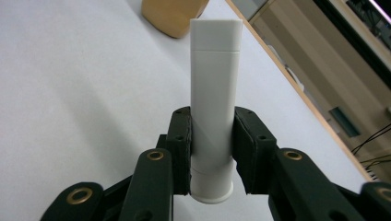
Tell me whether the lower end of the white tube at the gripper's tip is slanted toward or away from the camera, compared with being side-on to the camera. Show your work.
Ends: lower (x=209, y=203); upper (x=216, y=19)
Axis, upper to lower (right, down, forward): (-0.01, 0.95, 0.31)
Result: away from the camera
